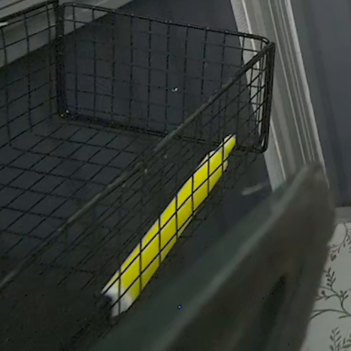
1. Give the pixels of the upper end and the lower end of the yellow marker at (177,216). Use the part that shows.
(234,136) and (107,312)
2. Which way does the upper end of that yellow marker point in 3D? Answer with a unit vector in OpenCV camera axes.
(0.39, -0.55, 0.74)
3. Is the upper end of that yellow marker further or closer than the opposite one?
Further
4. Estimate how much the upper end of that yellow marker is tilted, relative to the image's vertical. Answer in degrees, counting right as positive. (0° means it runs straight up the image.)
36
